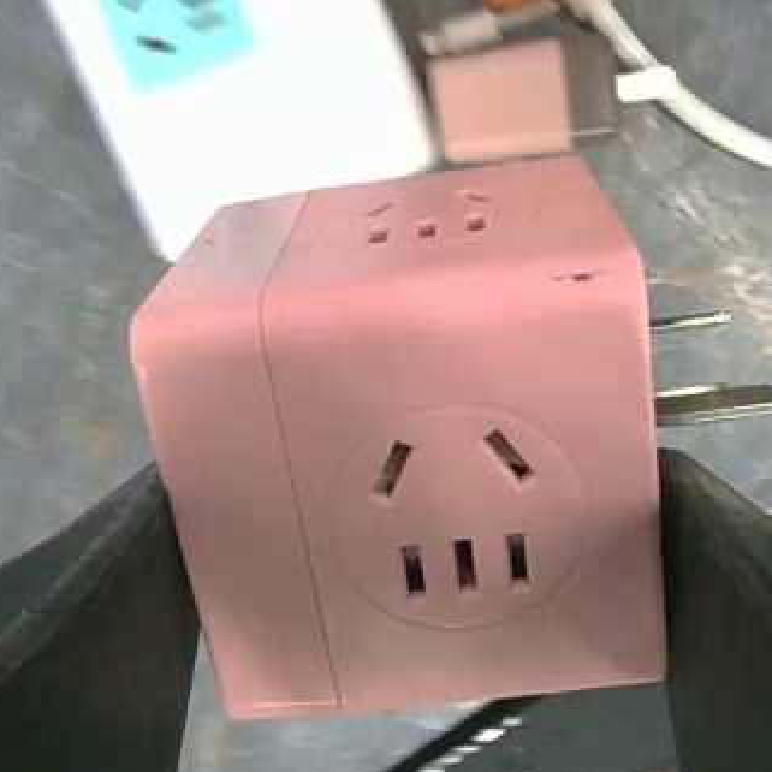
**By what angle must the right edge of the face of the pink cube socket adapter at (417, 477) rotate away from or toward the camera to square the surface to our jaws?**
0°

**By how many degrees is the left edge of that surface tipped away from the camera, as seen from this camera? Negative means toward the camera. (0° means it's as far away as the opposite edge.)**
2

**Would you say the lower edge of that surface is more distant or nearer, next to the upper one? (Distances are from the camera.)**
More distant

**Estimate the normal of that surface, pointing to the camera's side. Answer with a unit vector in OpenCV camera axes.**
x=-0.05, y=0.30, z=-0.95

